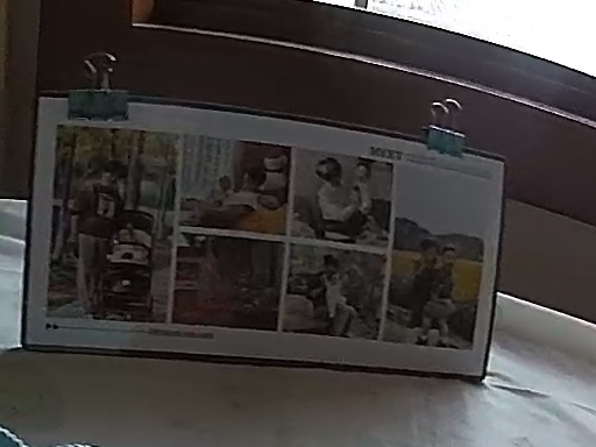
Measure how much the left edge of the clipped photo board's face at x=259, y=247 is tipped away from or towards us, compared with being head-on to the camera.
15° towards.

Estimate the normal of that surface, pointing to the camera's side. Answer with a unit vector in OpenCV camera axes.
(0.31, 0.00, -0.95)

